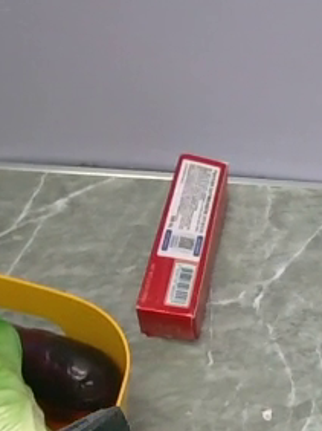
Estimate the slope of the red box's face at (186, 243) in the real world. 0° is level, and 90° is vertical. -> 2°
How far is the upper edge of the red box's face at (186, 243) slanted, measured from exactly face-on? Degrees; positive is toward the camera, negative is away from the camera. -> -40
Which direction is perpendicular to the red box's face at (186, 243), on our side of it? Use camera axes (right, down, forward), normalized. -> x=0.00, y=-0.67, z=-0.74
